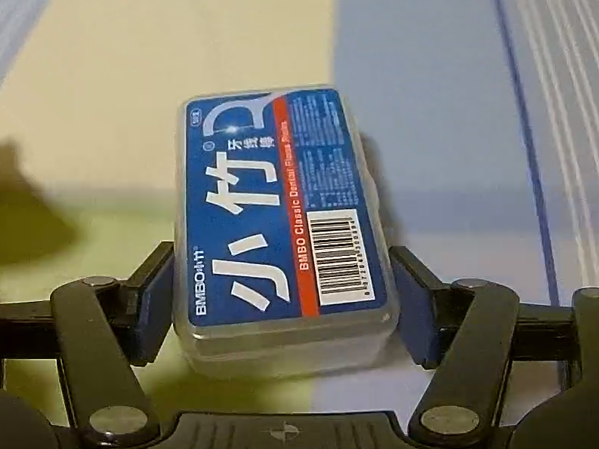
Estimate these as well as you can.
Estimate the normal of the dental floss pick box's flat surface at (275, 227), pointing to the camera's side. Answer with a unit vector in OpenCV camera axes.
(0.02, -0.51, -0.86)
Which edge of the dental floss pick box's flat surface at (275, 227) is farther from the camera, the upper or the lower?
Upper.
